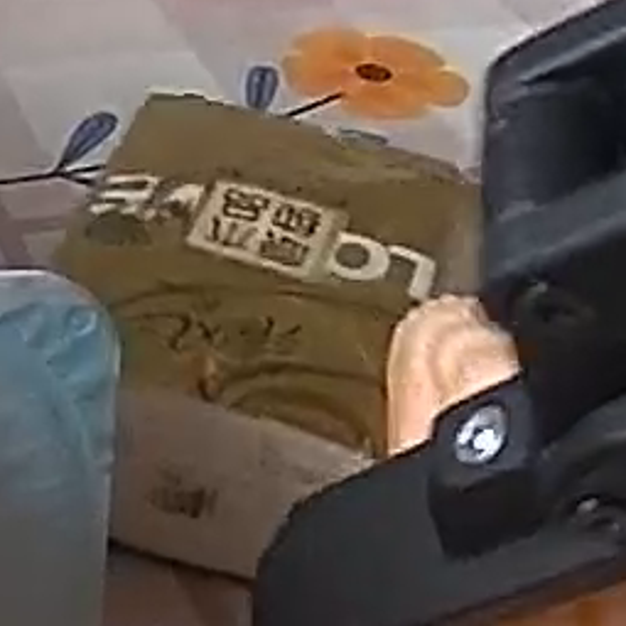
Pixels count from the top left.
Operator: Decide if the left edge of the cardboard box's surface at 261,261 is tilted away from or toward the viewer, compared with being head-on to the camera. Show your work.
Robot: Normal (right, down, forward): [0.10, -0.79, -0.61]
Result: toward the viewer
